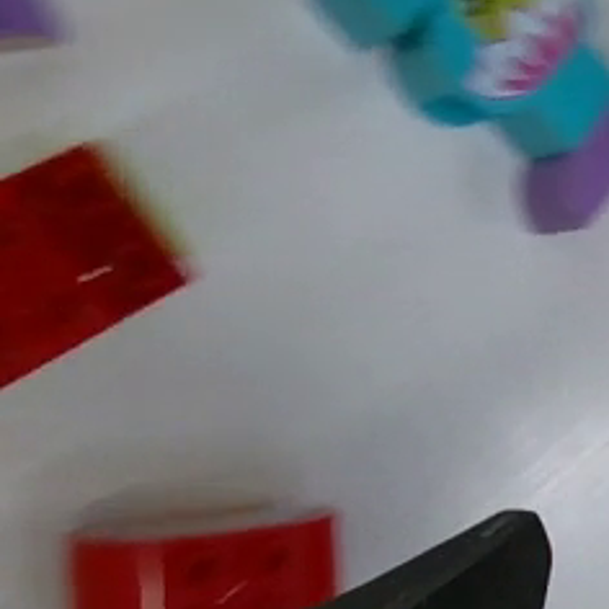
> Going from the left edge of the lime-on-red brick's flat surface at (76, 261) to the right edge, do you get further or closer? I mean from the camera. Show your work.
Normal (right, down, forward): (0.34, -0.04, -0.94)
Result: further
